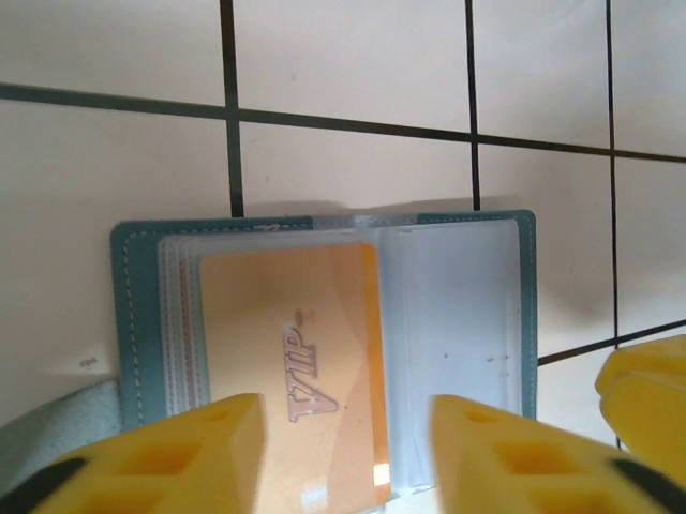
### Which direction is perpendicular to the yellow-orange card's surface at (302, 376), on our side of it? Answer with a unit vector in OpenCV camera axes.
[0.45, 0.02, -0.89]

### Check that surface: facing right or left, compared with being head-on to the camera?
Right

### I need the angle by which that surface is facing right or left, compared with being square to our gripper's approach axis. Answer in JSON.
{"direction": "right", "degrees": 29}

